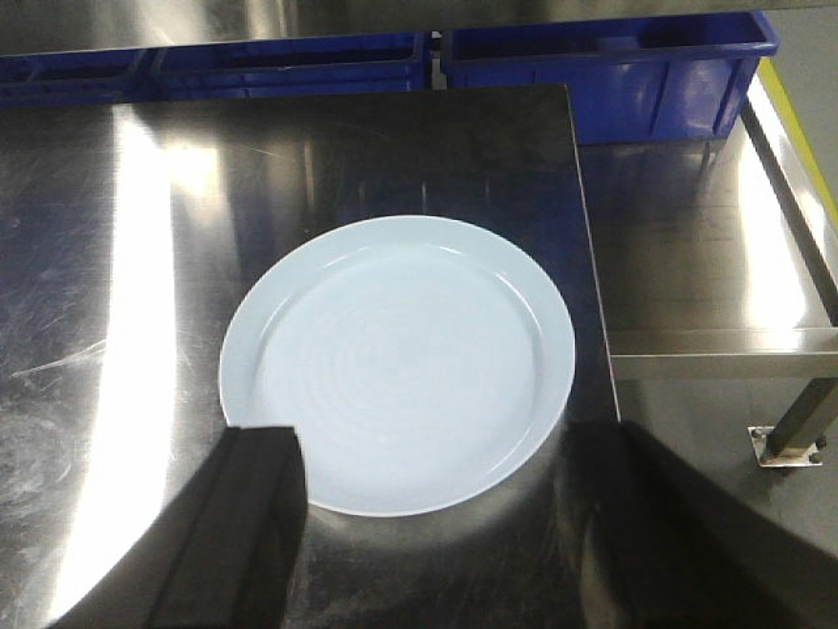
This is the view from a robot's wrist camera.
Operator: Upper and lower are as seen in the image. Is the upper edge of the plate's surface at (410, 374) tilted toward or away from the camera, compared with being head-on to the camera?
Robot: away from the camera
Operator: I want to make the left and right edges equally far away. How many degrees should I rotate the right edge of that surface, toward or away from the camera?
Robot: turn it 7° away from the camera
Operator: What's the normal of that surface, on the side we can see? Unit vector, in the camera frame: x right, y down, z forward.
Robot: [-0.09, -0.60, -0.80]
